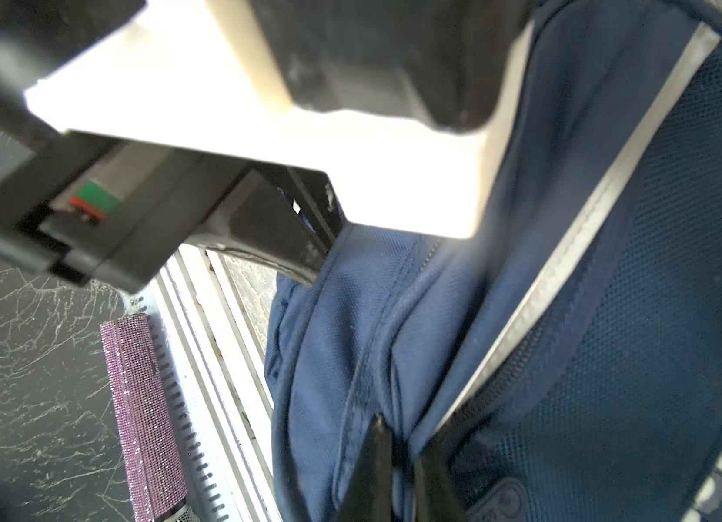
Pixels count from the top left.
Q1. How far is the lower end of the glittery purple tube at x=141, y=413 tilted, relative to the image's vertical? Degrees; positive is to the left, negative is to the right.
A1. -11

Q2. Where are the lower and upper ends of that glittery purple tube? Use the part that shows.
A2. x=161, y=518 and x=124, y=317

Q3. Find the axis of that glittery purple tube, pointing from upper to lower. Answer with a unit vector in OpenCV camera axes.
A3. (0.28, 0.95, -0.16)

